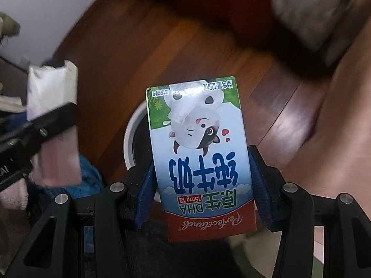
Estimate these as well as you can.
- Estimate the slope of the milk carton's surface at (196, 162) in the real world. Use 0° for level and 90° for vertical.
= 22 deg
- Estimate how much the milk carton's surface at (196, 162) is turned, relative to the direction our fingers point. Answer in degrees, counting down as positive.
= -26
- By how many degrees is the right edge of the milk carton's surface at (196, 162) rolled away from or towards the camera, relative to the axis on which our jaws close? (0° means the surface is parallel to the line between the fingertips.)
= away by 2 deg
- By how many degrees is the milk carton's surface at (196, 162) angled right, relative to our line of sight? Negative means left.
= 0
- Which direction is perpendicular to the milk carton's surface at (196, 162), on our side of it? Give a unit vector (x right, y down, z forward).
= (-0.06, 0.01, -1.00)
